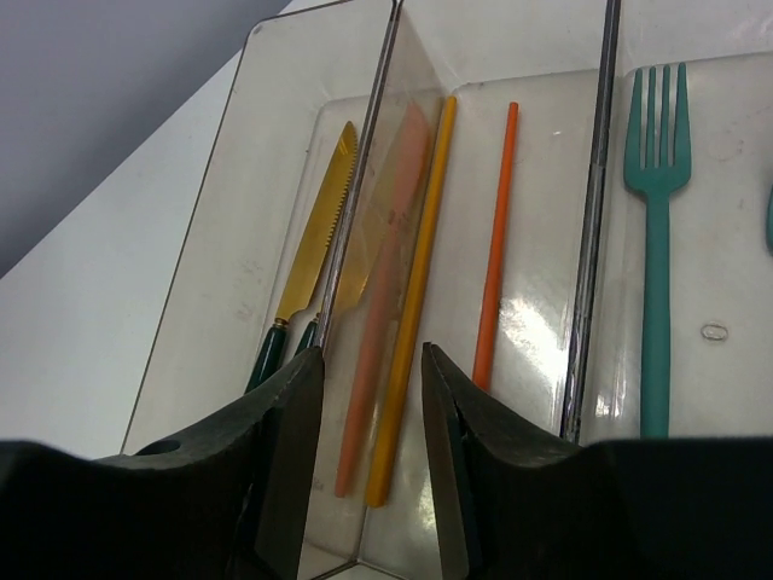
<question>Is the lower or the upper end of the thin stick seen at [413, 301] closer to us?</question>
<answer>lower</answer>
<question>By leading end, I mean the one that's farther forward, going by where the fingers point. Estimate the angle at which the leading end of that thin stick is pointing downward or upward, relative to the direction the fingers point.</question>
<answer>26 deg up</answer>
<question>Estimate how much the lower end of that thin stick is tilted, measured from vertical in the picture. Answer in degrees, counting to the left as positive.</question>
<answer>11</answer>
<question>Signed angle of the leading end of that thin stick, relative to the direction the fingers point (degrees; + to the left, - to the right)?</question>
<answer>-13</answer>
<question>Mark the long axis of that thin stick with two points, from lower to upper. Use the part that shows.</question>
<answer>[374, 507] and [453, 97]</answer>
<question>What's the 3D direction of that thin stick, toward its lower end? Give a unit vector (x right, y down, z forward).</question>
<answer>(-0.20, 0.95, -0.24)</answer>
